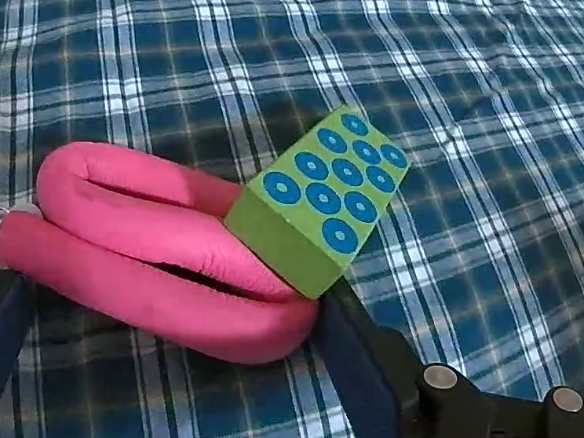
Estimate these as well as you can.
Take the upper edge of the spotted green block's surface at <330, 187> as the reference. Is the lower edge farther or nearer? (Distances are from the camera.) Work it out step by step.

Normal (right, down, forward): (0.47, -0.57, -0.67)
Result: Nearer.

